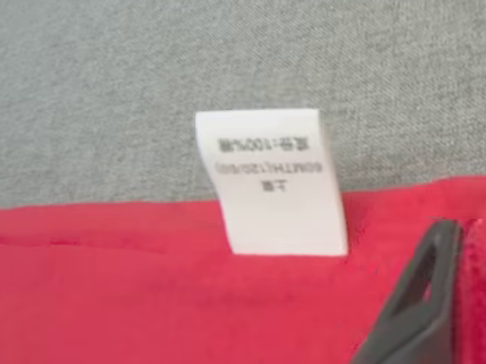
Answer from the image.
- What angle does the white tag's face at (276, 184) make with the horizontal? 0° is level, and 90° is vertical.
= 52 deg
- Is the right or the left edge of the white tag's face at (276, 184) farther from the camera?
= The left edge
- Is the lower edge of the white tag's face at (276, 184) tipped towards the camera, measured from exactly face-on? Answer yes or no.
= No
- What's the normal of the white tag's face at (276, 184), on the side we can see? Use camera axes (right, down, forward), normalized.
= [-0.44, 0.48, -0.75]
